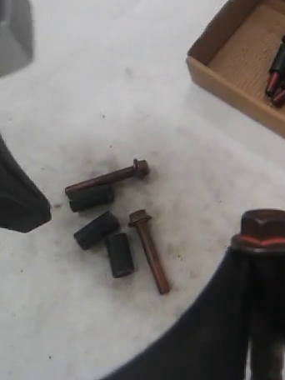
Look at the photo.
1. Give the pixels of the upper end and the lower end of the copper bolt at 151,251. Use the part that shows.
137,210 and 165,293
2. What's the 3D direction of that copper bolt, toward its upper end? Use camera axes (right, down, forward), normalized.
x=-0.32, y=-0.91, z=0.27
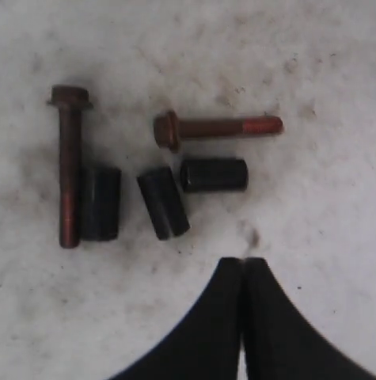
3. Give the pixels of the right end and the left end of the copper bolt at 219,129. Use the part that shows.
282,125 and 154,132
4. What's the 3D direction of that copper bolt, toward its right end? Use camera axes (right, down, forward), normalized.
x=0.93, y=-0.12, z=0.34
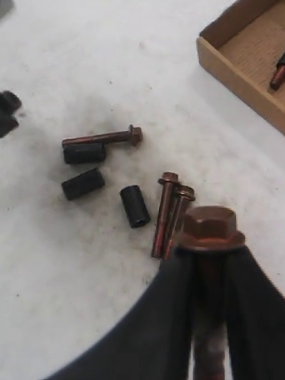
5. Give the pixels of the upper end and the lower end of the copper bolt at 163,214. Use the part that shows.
171,172 and 155,258
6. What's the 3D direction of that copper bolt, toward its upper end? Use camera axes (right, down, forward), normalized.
x=0.18, y=-0.96, z=0.20
